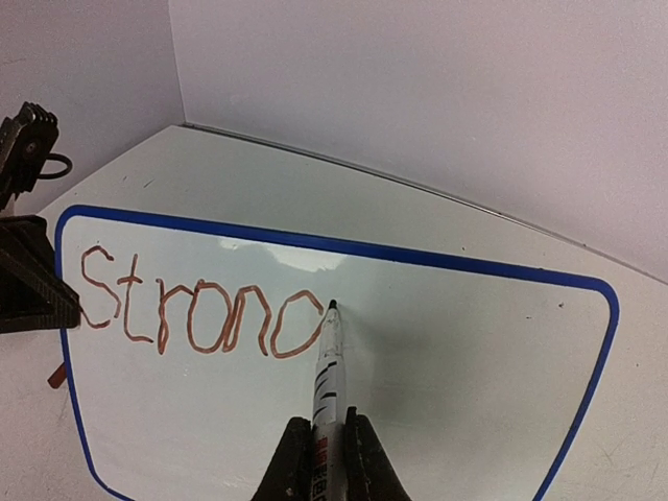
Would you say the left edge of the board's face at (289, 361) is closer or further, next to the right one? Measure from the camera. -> Further
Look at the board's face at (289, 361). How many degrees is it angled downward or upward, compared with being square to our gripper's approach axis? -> Upward by 15 degrees
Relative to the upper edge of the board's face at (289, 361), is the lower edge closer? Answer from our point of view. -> No
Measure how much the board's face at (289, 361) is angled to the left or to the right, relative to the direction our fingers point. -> To the left by 7 degrees
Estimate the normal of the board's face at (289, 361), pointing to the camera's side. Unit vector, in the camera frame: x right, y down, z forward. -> (-0.09, 0.20, -0.98)
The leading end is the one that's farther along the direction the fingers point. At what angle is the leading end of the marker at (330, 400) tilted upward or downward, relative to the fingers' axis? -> Downward by 6 degrees
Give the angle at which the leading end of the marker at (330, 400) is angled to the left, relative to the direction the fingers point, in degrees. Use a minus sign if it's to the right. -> -2
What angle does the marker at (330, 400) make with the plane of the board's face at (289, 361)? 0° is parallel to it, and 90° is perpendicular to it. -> 80 degrees
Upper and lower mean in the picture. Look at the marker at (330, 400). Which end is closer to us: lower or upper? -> The lower end
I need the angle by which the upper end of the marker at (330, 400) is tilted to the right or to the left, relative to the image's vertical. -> To the right by 1 degree
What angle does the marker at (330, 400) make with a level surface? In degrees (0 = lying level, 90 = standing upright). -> 22 degrees
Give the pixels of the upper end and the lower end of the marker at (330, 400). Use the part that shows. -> (332, 300) and (327, 500)
